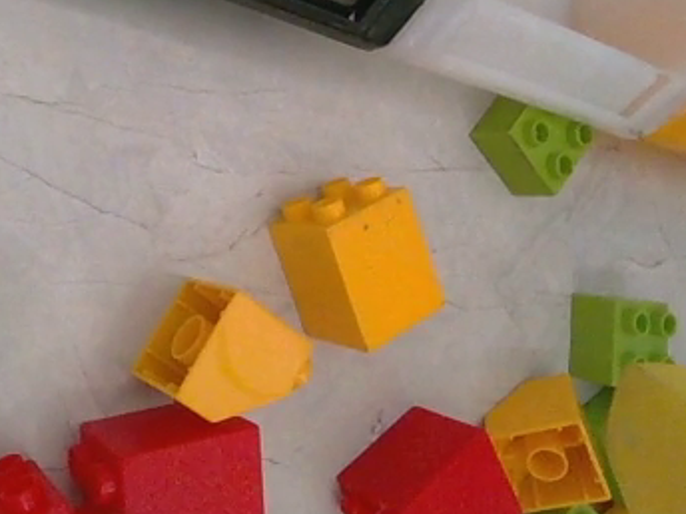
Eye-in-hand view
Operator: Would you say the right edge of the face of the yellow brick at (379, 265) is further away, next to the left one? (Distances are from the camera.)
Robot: yes
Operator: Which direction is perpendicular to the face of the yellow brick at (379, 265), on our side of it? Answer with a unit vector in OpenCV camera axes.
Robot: [0.58, 0.06, -0.81]
